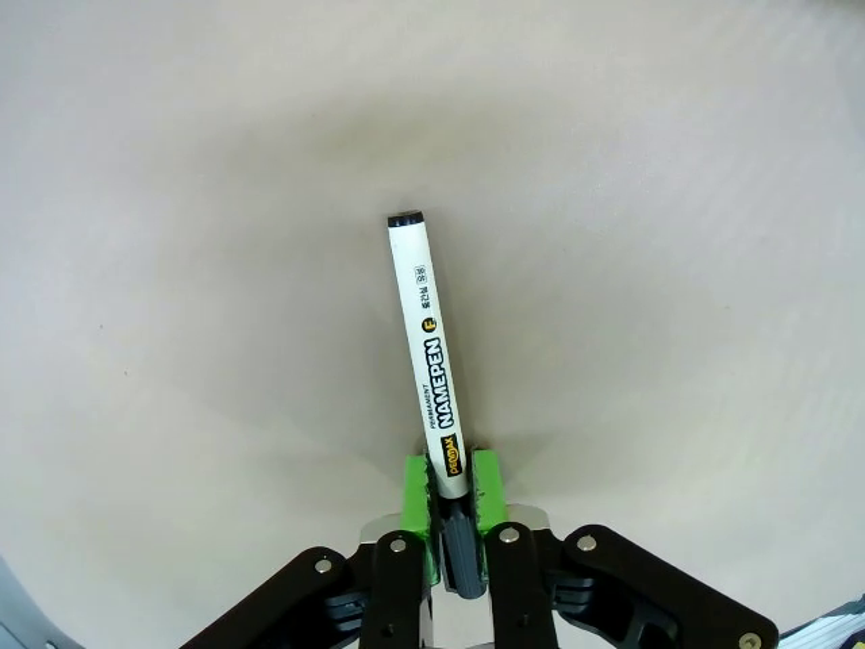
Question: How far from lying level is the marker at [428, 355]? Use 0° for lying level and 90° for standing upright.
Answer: 6 degrees

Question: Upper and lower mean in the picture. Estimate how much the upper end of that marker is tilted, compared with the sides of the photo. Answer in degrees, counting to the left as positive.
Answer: 11

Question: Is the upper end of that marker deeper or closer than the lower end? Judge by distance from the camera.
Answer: Closer

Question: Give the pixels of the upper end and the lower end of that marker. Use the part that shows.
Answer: [402, 212] and [455, 498]

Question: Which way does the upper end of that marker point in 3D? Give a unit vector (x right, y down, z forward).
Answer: x=-0.17, y=-0.96, z=-0.22

